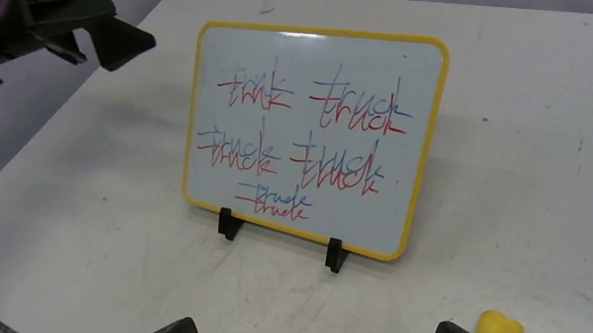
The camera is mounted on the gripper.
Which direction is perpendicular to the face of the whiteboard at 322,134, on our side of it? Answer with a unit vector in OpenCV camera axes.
[-0.51, -0.06, -0.86]

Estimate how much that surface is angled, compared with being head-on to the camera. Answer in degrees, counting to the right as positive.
-28

